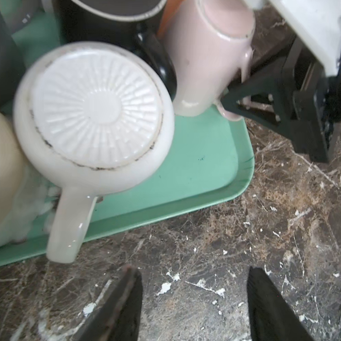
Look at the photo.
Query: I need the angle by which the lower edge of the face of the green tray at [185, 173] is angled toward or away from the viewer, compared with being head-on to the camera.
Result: Toward the viewer by 12°.
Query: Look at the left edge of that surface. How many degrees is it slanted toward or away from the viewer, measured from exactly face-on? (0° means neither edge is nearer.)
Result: Toward the viewer by 20°.
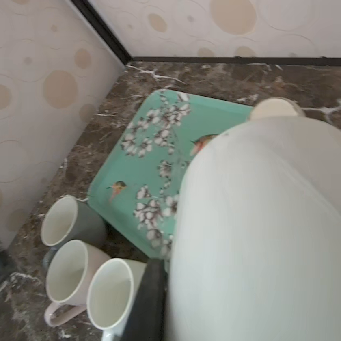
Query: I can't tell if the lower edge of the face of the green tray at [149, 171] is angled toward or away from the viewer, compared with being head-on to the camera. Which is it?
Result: Toward the viewer.
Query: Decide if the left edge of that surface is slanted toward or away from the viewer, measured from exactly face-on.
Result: Away from the viewer.
